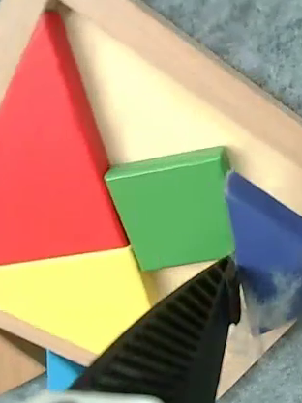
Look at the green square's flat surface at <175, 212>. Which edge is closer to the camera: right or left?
right
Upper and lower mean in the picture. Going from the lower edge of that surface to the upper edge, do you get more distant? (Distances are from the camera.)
no
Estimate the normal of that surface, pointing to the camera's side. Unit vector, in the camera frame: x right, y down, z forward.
x=-0.23, y=0.48, z=-0.85
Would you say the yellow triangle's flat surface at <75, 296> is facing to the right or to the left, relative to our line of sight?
left
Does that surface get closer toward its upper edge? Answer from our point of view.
yes
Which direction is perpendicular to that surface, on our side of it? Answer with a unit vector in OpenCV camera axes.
x=-0.24, y=0.47, z=-0.85
